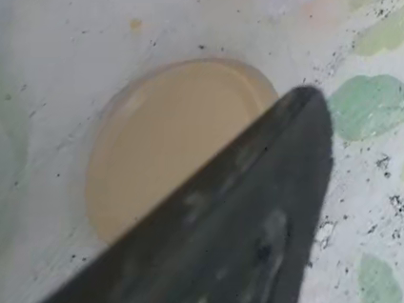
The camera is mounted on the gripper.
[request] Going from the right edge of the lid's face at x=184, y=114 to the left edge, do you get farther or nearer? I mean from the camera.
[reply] Farther.
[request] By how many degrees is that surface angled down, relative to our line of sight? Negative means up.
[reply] 1
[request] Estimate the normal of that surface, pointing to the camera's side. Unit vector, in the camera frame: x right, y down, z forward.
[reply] (-0.32, 0.06, -0.95)
